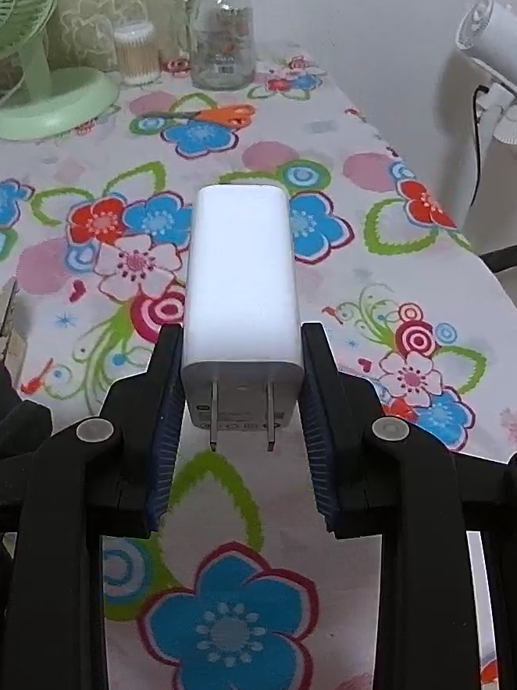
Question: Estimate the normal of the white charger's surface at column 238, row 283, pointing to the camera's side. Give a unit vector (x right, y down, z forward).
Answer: (-0.01, -0.45, -0.89)

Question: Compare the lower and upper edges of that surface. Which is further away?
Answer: the upper edge

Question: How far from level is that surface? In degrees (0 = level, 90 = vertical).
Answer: 8°

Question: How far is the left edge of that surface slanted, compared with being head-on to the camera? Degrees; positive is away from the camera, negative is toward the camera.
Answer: 3

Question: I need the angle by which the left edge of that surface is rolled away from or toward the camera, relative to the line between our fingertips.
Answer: away from the camera by 3°

